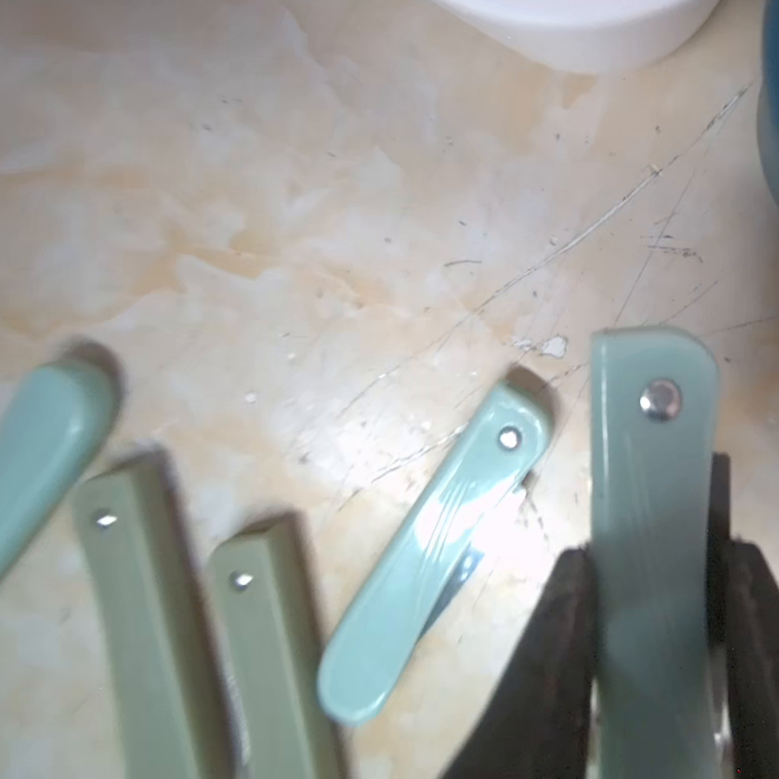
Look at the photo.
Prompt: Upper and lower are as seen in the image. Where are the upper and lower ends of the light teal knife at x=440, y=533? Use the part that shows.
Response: x=527, y=396 and x=324, y=713

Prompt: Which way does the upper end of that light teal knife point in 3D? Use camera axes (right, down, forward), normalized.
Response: x=0.49, y=-0.80, z=-0.35

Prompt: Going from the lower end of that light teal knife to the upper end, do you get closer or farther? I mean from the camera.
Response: Closer

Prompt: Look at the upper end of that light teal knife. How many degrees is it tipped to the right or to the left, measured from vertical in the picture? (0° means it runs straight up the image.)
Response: 33° to the right

